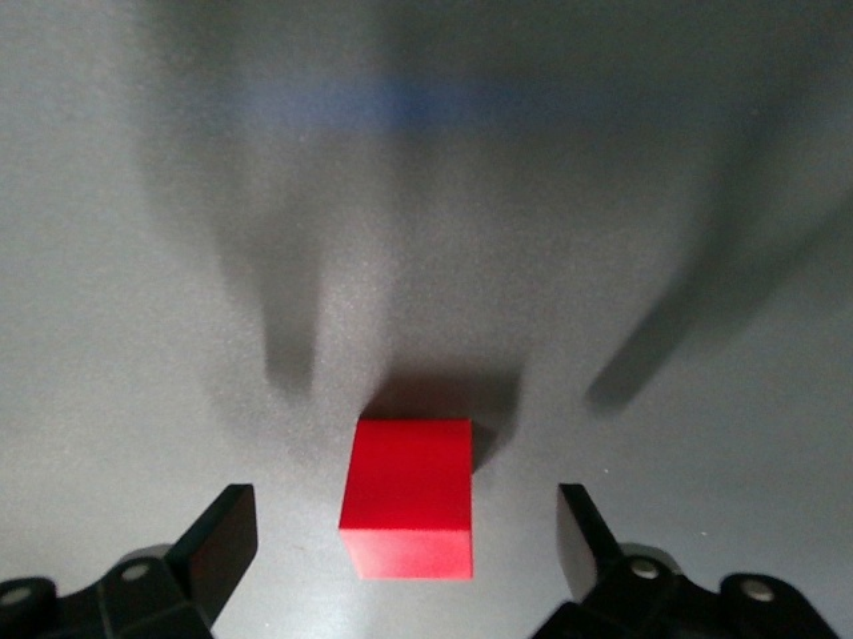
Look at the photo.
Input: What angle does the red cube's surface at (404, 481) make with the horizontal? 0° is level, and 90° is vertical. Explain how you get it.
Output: Normal (right, down, forward): x=-0.08, y=-0.74, z=-0.67
Up: x=-0.06, y=0.68, z=-0.73
Result: 89 degrees
